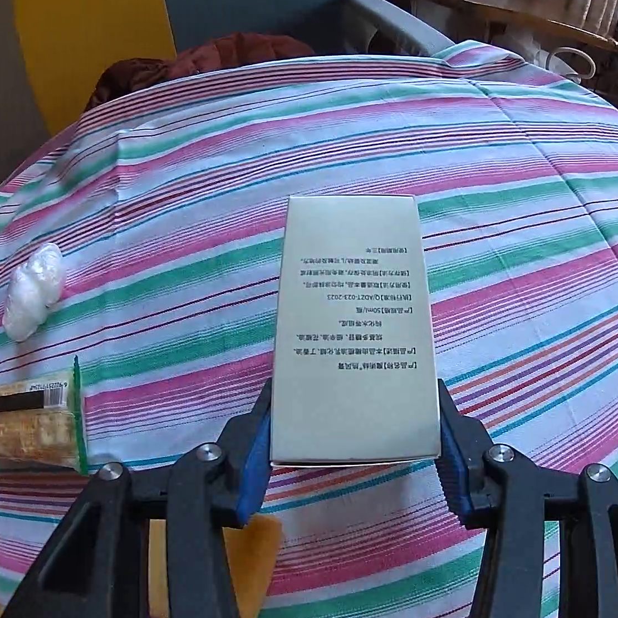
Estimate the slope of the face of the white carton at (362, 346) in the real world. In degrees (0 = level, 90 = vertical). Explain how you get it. Normal (right, down, forward): x=-0.11, y=-0.36, z=-0.93
Up: x=-0.11, y=-0.43, z=-0.89
Result: 5 degrees.
